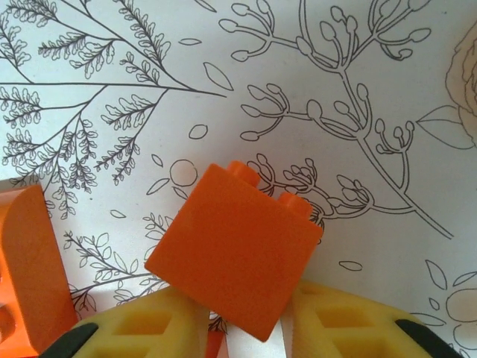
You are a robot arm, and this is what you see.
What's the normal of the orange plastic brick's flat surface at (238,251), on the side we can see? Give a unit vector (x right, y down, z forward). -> x=0.03, y=-0.05, z=-1.00
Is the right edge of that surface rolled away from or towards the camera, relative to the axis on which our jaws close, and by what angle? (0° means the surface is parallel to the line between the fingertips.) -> Away by 2 degrees
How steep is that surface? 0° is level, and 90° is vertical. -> 17 degrees
